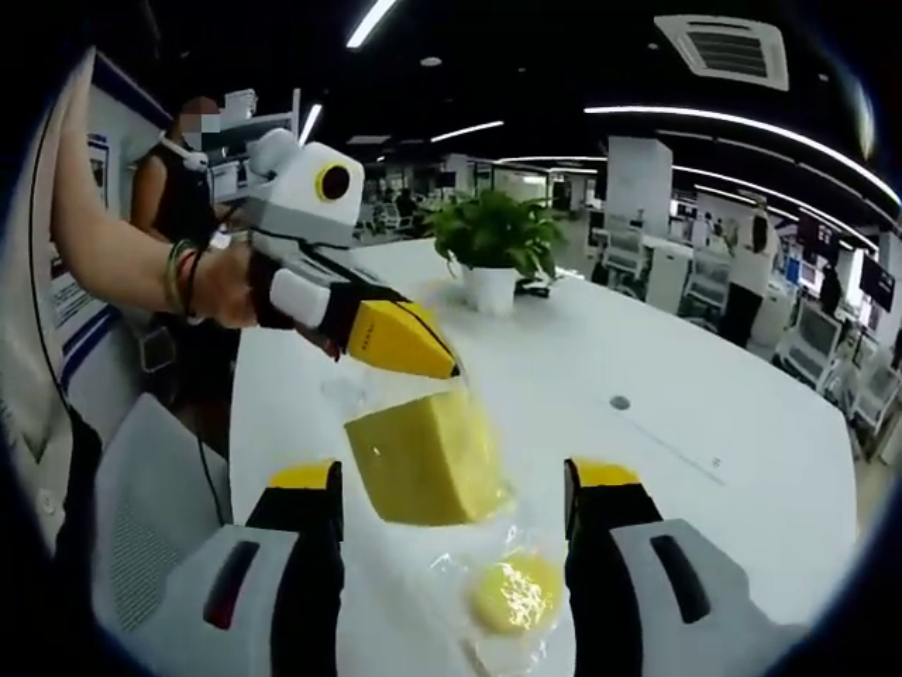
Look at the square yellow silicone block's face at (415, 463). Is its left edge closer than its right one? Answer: No.
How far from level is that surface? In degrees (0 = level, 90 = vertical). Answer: 68°.
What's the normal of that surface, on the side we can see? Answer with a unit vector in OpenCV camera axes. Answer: x=-0.60, y=0.01, z=-0.80
